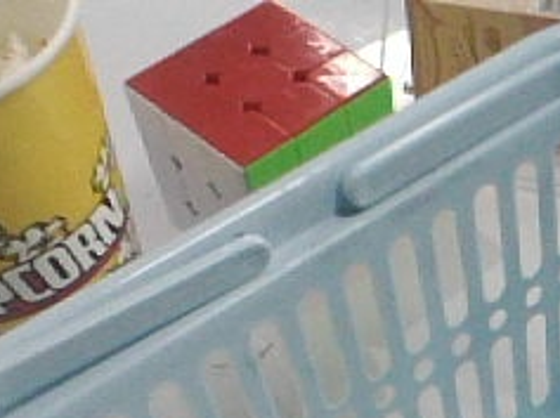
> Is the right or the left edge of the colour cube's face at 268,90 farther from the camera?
left
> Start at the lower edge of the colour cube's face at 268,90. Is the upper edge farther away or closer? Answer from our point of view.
farther away
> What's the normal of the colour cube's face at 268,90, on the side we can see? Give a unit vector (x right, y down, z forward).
x=-0.16, y=-0.71, z=-0.69
